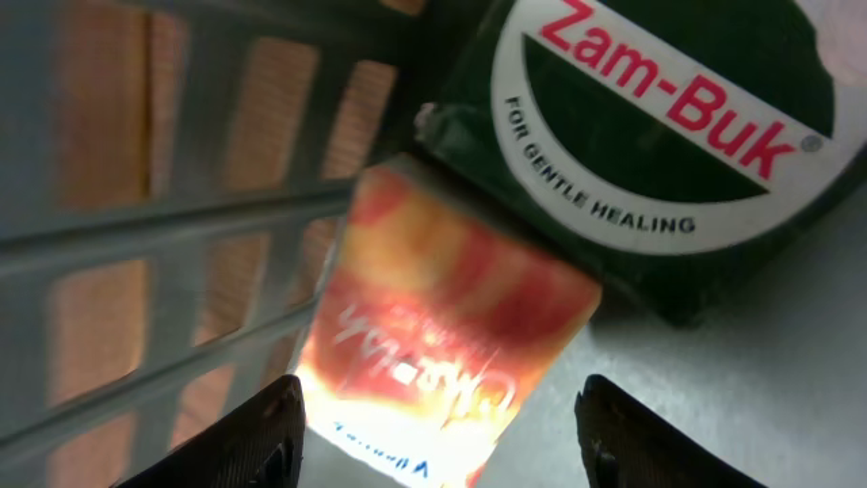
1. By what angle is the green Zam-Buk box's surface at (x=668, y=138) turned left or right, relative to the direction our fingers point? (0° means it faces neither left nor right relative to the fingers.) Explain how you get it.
Normal (right, down, forward): x=-0.34, y=0.22, z=-0.91
Fingers: x=0.01, y=-0.44, z=0.90
Result: 20° left
